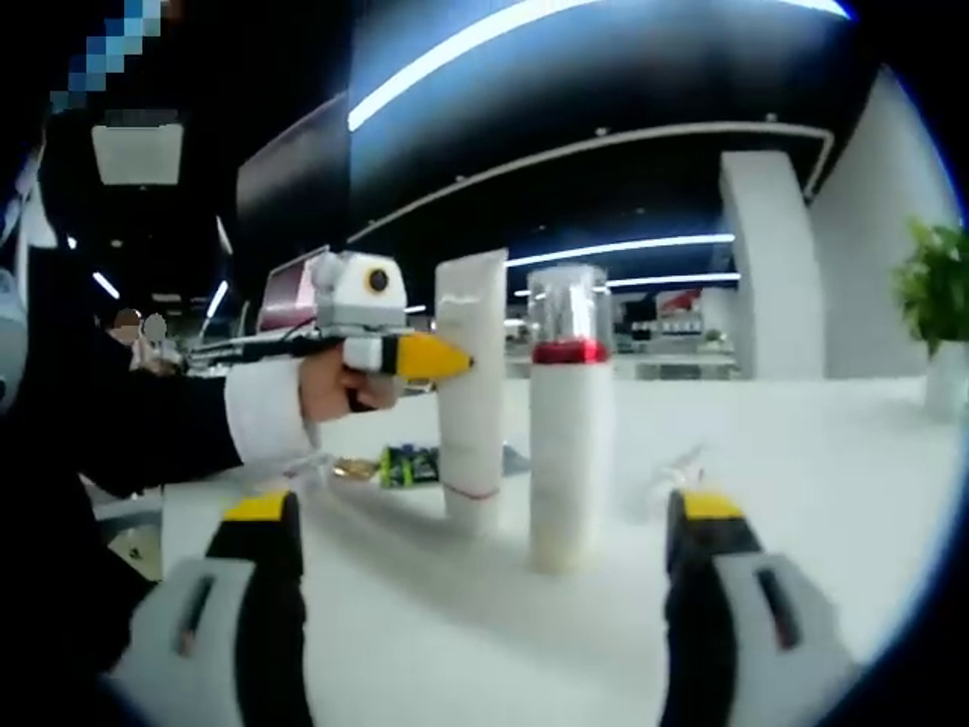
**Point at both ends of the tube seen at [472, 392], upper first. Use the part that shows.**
[477, 249] and [469, 533]

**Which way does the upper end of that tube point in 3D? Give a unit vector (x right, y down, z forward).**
x=0.03, y=-1.00, z=-0.08

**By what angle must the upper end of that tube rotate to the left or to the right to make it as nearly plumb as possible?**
Turn it left by 4°

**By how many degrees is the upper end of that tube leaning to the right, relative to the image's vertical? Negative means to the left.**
2

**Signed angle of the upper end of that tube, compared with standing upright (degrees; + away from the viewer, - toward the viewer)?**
-2

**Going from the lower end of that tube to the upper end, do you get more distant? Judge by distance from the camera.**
No

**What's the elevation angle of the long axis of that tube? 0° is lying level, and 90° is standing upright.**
86°

